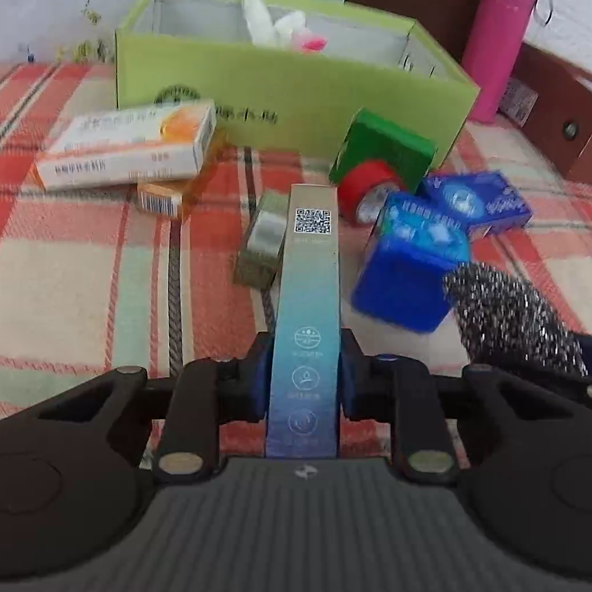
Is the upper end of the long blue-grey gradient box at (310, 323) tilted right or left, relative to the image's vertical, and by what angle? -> 4 deg right.
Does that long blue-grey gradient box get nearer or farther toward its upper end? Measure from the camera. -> Farther.
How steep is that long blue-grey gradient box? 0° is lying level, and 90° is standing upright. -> 2 deg.
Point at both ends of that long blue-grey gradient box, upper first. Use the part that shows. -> (318, 185) and (301, 460)
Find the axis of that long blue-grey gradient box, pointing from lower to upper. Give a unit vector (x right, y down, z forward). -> [0.07, -0.78, 0.62]
